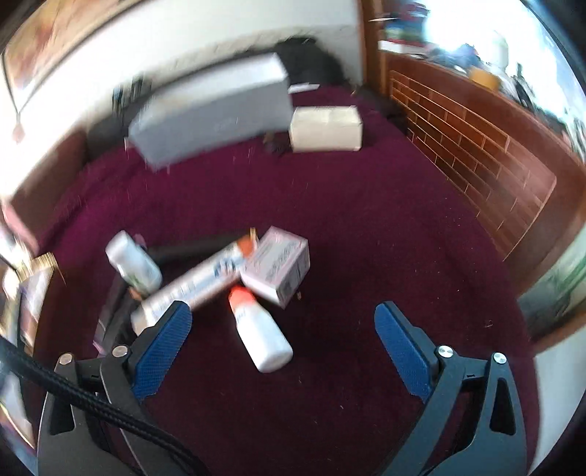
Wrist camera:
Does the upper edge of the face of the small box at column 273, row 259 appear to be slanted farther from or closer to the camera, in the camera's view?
farther

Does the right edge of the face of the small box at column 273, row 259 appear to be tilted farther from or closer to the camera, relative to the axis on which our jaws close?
closer

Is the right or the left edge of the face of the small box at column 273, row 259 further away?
left

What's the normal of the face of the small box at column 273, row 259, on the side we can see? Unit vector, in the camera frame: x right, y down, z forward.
(-0.15, -0.59, -0.79)

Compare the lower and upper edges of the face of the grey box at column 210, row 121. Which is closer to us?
upper

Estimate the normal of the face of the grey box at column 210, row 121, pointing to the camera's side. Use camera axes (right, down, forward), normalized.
(0.14, 0.86, -0.49)

